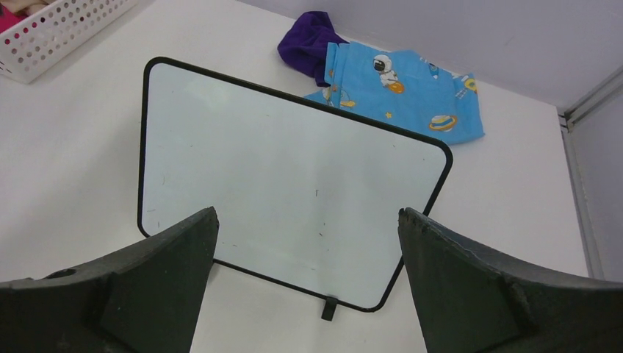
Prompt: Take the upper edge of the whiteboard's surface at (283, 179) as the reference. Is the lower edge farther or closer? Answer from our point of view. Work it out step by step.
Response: Normal (right, down, forward): (-0.16, 0.37, -0.92)
Result: Farther.

